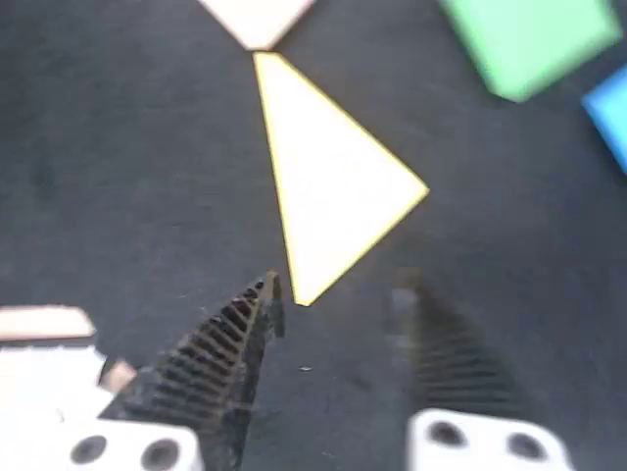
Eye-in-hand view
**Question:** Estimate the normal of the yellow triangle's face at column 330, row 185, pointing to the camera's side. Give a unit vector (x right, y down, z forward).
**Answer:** x=0.03, y=0.45, z=-0.89

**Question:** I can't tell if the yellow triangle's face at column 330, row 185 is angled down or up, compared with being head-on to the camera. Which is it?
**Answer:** down

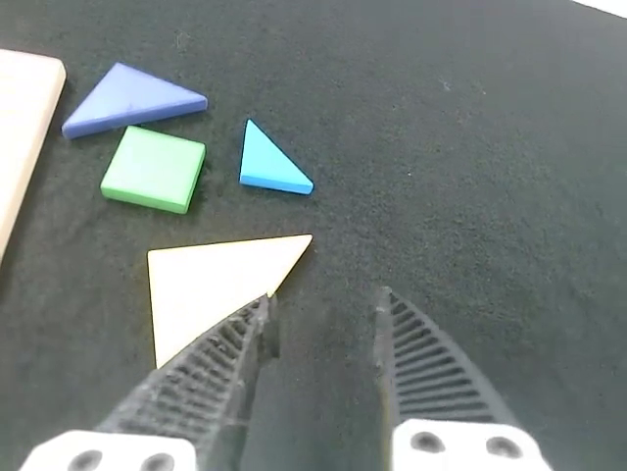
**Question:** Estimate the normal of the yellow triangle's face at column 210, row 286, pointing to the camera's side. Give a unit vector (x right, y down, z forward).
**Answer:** x=0.21, y=-0.44, z=-0.87

